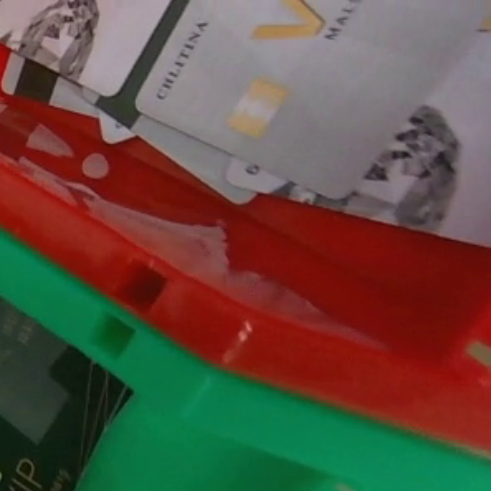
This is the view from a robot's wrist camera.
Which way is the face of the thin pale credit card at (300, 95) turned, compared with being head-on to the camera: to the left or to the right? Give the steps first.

Normal (right, down, forward): [-0.29, -0.01, -0.96]
Result: Left

